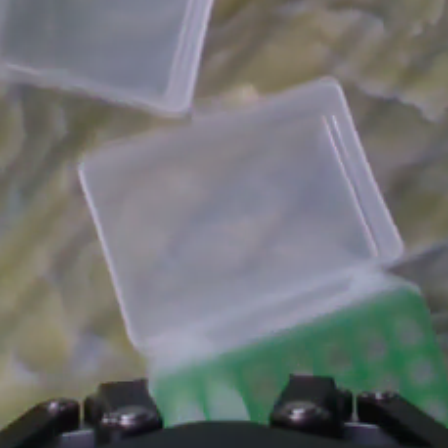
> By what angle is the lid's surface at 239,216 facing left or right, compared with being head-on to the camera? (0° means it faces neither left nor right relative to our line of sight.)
8° right
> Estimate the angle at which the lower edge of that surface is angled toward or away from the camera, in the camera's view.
8° away
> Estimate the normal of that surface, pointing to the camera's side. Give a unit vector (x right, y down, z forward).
[0.13, 0.15, -0.98]
